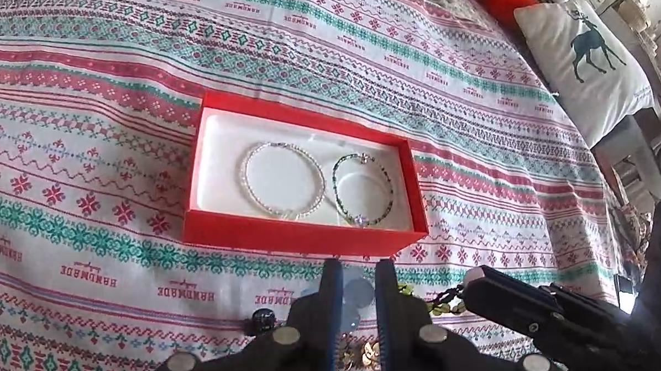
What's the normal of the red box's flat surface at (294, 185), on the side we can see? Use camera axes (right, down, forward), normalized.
(0.46, -0.38, -0.80)

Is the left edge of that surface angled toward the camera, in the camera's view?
yes

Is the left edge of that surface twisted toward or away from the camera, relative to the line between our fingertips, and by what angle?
31 deg toward the camera

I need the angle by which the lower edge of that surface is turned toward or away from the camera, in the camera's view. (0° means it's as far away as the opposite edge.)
24 deg toward the camera

